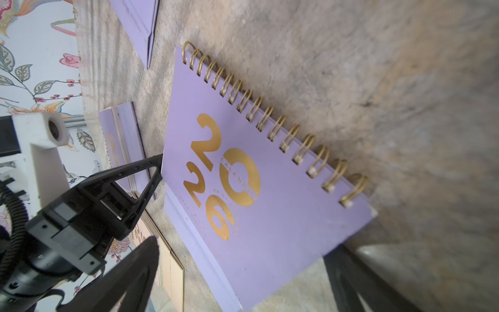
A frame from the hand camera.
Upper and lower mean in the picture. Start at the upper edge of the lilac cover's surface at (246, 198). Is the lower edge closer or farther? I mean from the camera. Farther.
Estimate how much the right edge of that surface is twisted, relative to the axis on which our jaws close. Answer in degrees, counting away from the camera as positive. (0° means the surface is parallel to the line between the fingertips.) -40
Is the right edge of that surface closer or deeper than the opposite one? Closer.
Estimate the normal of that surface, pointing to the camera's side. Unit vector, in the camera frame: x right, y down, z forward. x=-0.62, y=0.25, z=-0.74
